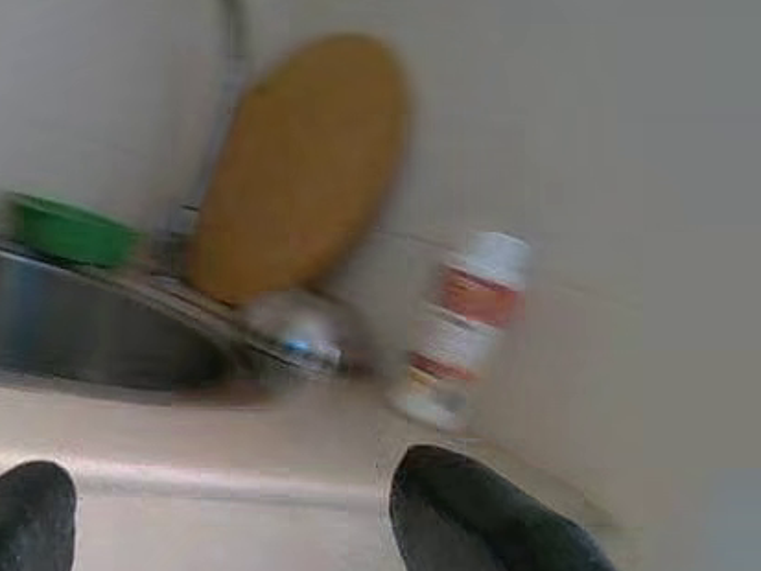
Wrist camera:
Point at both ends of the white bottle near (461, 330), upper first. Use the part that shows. (504, 234) and (420, 420)
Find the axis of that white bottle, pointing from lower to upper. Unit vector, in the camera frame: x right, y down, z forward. [0.36, -0.93, 0.02]
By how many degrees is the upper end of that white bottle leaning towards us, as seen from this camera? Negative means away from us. 0
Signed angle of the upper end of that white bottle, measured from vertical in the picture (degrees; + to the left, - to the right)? -24
